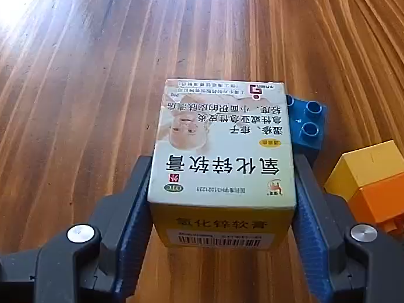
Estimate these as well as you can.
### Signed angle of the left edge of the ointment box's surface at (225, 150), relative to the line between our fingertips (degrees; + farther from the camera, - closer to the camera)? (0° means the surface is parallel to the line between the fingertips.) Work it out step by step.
Normal (right, down, forward): x=-0.03, y=-0.54, z=-0.84
Line between the fingertips: x=1.00, y=0.01, z=-0.03
Result: 0

